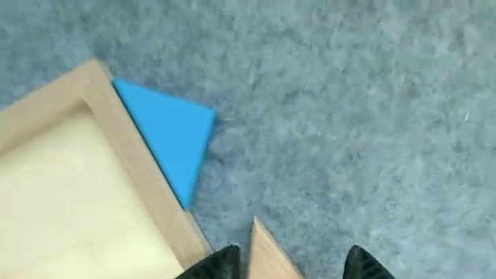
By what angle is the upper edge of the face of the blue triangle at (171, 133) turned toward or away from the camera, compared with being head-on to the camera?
4° away from the camera
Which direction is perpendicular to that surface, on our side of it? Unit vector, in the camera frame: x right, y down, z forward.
x=0.00, y=-0.06, z=-1.00
